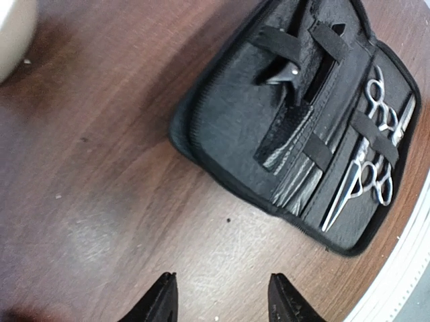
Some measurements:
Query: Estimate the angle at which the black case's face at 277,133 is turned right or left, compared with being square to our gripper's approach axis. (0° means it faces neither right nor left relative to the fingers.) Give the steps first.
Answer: Normal (right, down, forward): (0.24, 0.11, -0.97)
Fingers: (0.03, -0.38, 0.92)
Result: right by 16 deg
